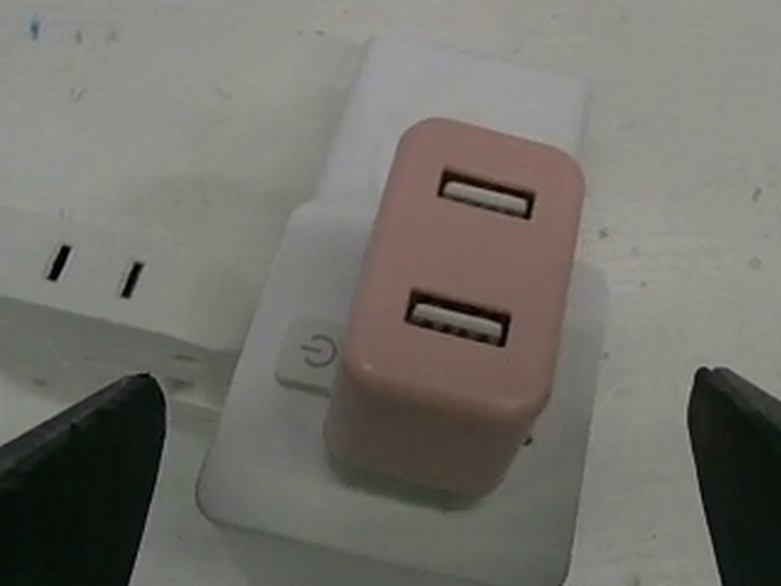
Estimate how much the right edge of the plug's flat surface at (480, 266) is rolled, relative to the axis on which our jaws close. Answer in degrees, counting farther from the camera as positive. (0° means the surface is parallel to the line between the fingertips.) 8
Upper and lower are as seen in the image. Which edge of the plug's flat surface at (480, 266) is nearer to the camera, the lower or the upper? Lower.
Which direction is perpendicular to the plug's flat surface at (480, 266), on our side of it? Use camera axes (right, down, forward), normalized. x=0.06, y=-0.38, z=-0.92
